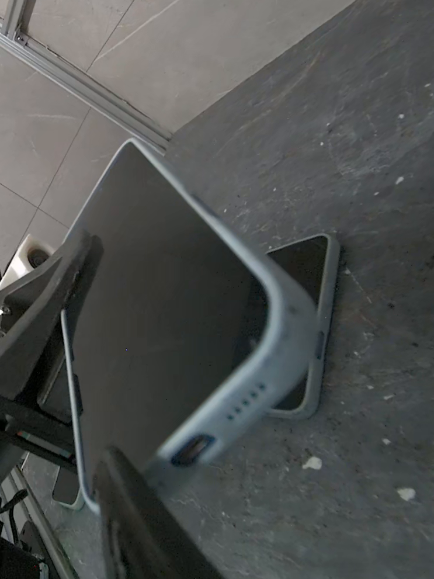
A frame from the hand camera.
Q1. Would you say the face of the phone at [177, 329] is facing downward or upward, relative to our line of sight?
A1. Up

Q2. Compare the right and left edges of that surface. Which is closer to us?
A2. Right

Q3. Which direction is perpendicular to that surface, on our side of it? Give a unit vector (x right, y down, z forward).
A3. (-0.74, -0.38, -0.55)

